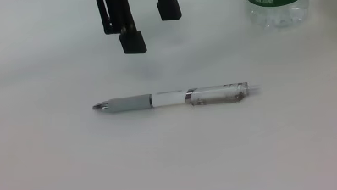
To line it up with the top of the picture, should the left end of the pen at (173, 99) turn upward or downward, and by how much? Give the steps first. Ends: left (93, 107); right (254, 91)
Result: Turn it upward by 6°.
